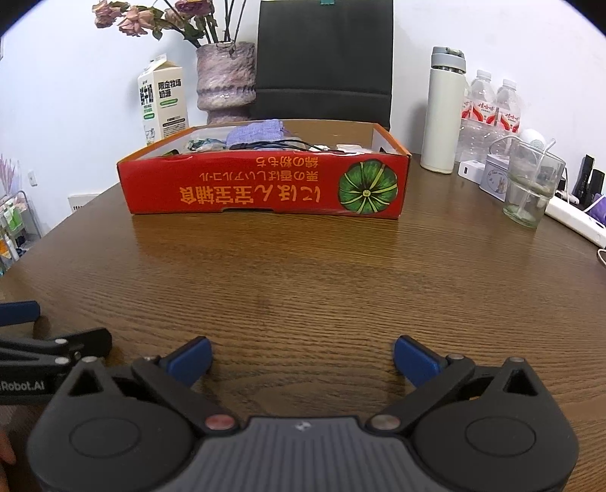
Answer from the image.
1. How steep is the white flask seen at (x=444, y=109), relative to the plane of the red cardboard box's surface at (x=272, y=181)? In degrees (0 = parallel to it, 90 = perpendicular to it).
4 deg
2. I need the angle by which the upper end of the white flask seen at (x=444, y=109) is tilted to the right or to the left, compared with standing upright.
0 deg
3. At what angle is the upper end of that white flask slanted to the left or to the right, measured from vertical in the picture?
7 deg right
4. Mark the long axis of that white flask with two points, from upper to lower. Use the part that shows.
(x=449, y=47) and (x=435, y=172)
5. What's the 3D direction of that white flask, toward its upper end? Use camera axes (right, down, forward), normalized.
(0.01, -0.85, -0.53)
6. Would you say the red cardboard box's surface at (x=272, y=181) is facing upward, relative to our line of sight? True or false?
false
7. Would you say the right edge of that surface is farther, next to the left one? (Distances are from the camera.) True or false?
false
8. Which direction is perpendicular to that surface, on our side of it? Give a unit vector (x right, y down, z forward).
(-0.10, 0.58, -0.80)
